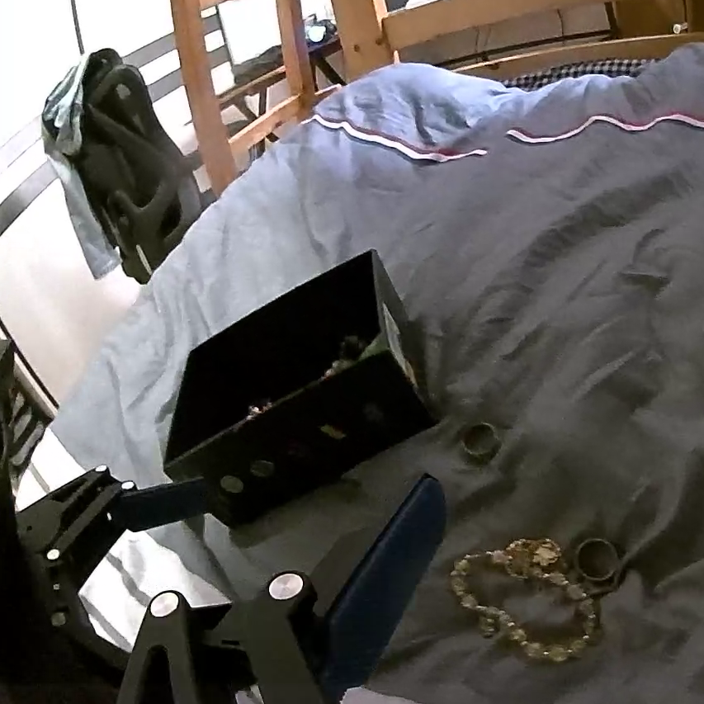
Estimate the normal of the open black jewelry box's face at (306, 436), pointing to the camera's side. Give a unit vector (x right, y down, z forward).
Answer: (0.02, 0.55, -0.83)
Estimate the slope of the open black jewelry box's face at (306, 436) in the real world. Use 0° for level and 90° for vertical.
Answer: 86 deg
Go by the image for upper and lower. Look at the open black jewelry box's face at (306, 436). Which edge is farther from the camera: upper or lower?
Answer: Lower
